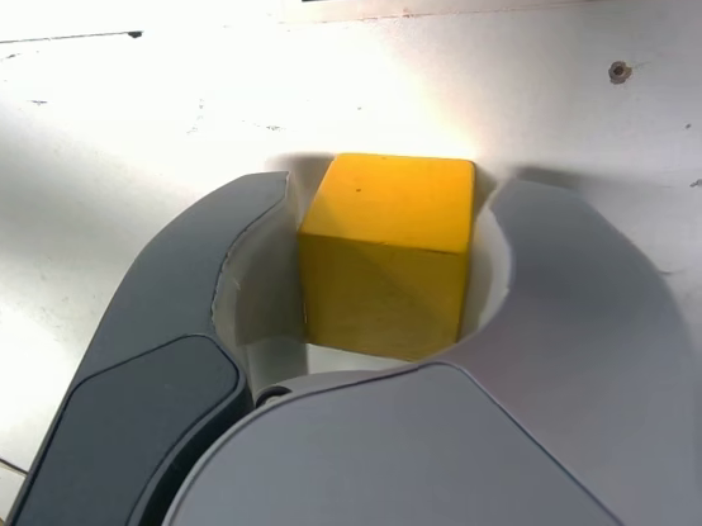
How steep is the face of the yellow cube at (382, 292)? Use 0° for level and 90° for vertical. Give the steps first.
Normal (right, down, forward): [-0.24, 0.57, -0.78]
Up: [-0.22, 0.65, -0.73]
Result: 5°
